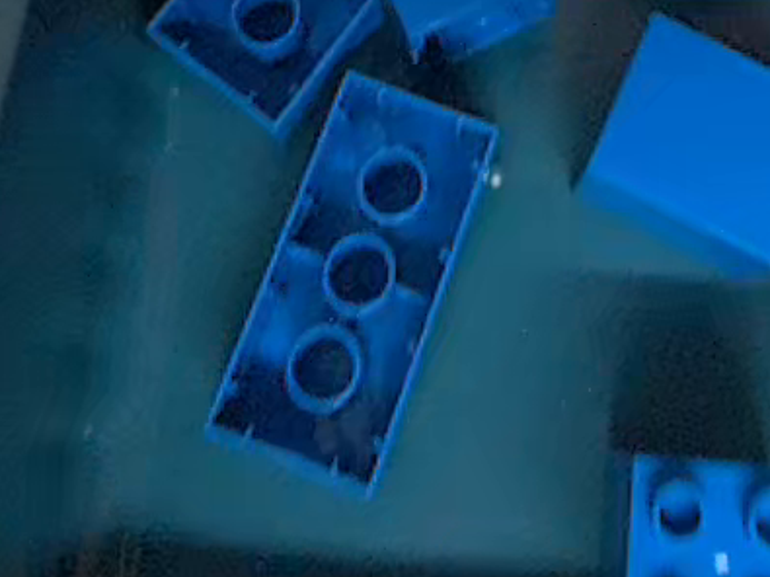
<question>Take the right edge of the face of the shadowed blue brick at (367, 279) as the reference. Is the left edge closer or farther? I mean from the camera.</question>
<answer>farther</answer>
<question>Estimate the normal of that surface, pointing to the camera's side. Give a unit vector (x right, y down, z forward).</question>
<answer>(-0.19, -0.09, -0.98)</answer>
